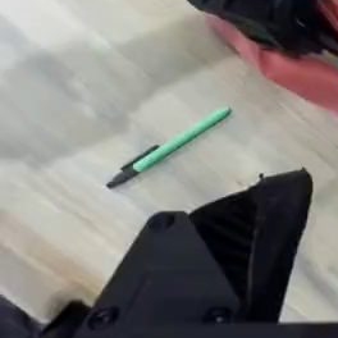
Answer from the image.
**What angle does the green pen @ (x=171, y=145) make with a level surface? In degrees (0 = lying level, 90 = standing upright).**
1°.

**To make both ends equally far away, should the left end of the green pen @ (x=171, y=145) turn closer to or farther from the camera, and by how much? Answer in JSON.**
{"turn": "closer", "degrees": 17}

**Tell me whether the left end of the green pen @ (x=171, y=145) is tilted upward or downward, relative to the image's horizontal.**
Down.

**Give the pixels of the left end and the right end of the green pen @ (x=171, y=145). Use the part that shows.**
(x=107, y=186) and (x=230, y=108)

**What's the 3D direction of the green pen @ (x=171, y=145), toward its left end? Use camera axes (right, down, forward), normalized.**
(-0.77, 0.55, 0.31)

